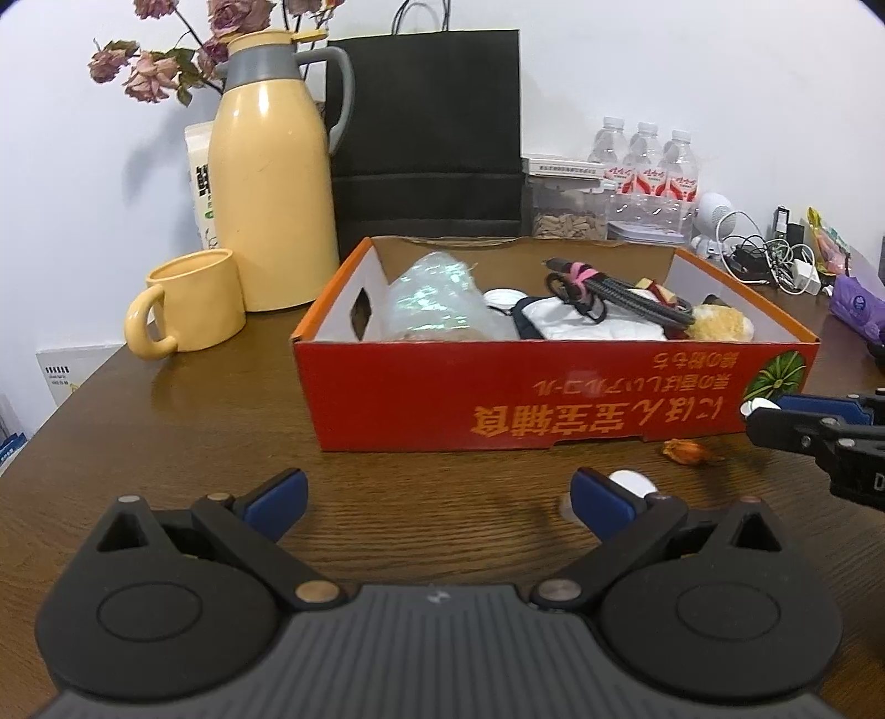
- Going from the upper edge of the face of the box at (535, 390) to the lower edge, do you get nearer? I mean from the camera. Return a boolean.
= false
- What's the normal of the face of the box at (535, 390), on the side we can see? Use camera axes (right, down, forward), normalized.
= x=0.00, y=0.52, z=-0.85
